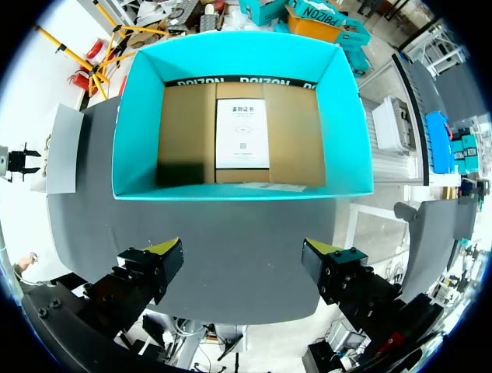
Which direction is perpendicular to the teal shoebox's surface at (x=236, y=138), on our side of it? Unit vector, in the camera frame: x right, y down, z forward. [0.02, 0.03, -1.00]
